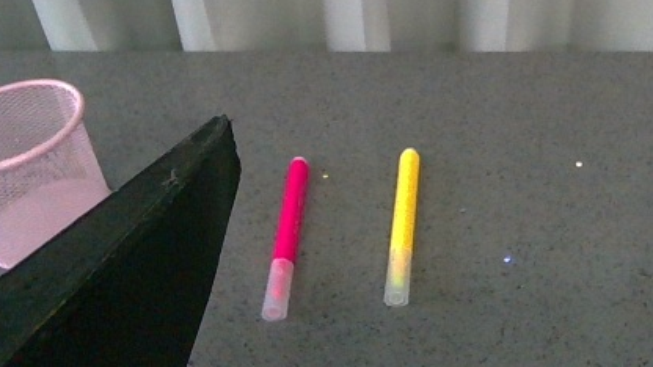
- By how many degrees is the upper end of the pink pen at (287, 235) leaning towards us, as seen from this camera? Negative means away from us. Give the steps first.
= Ends: upper (301, 157); lower (272, 321)
Axis, lower to upper (right, down, forward): (0.08, -0.74, 0.67)
Result: -38
